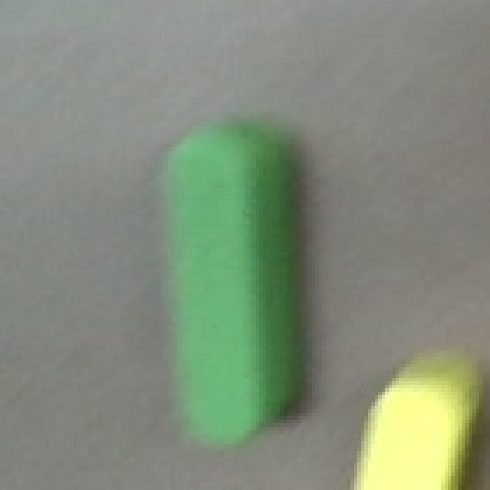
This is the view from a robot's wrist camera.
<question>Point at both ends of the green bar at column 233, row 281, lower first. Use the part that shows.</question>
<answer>column 236, row 445 and column 230, row 120</answer>
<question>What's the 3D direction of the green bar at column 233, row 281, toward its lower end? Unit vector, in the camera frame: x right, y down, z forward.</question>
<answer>(0.02, 0.96, 0.27)</answer>
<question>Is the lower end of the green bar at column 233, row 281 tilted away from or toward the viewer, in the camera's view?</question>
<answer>away</answer>
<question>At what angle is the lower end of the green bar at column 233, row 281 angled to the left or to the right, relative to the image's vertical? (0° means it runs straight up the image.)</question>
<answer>1 degree right</answer>
